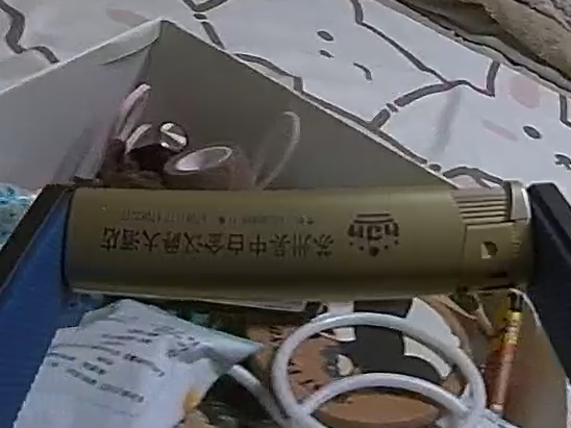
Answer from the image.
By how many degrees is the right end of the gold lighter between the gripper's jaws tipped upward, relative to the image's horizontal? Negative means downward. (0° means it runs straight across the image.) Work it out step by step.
Ends: right x=535, y=231; left x=63, y=248
Result: 2
